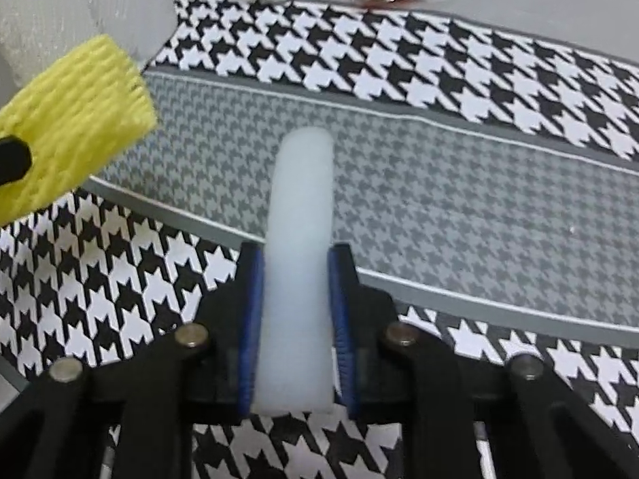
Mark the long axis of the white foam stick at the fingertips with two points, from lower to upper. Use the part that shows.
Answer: (293, 416) and (304, 127)
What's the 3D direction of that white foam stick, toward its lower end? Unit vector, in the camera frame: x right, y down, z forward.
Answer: [-0.01, 0.89, -0.46]
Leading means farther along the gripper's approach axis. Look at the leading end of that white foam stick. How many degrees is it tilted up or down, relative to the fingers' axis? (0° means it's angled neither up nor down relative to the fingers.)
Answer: up by 35 degrees
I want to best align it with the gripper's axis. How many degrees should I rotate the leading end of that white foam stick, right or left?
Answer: turn it left by 3 degrees
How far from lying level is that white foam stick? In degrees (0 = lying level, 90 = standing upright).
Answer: 2 degrees
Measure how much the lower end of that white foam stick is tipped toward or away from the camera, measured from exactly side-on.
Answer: toward by 26 degrees
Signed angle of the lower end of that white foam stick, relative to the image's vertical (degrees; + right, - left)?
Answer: -2
